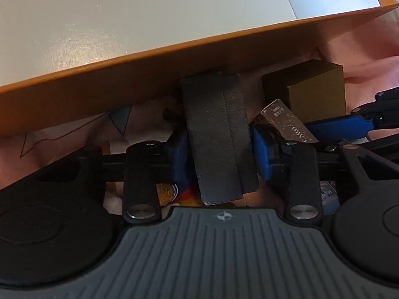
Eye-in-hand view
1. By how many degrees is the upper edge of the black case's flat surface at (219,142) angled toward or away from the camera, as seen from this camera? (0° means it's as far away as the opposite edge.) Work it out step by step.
Normal (right, down, forward): (0.06, 0.09, -0.99)
Result: 4 deg toward the camera.
